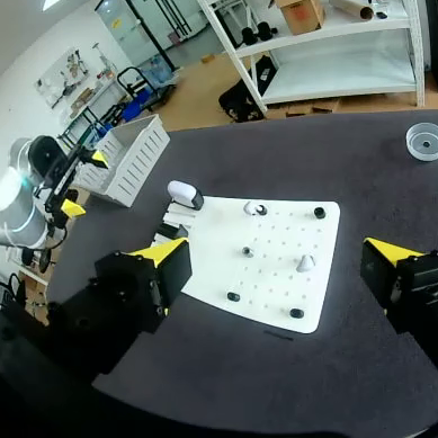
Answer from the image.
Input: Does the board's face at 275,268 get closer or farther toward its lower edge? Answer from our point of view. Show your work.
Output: Normal (right, down, forward): [-0.54, -0.46, -0.71]
Result: closer
